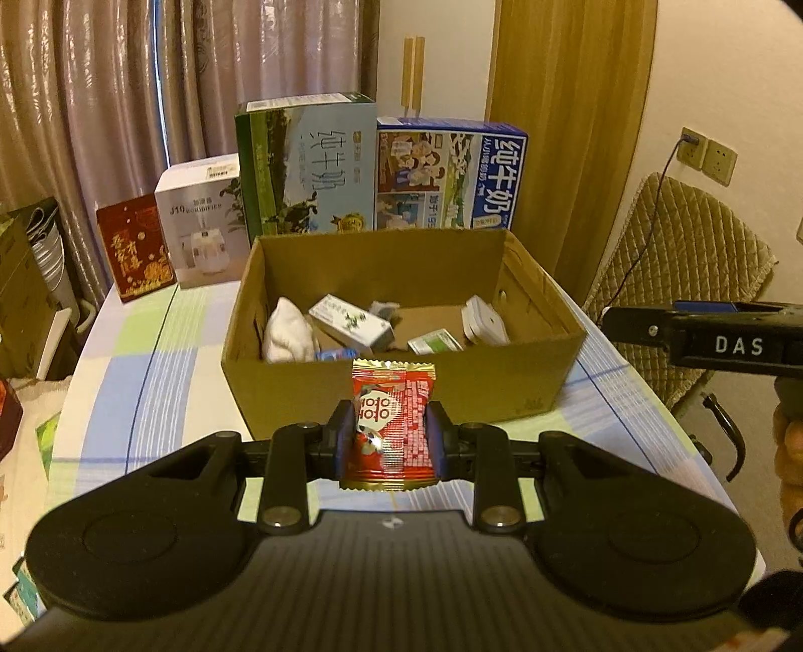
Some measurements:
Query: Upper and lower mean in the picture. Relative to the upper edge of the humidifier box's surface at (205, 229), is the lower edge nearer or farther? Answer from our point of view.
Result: farther
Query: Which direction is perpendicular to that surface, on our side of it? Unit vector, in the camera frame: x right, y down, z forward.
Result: (0.32, 0.65, -0.69)
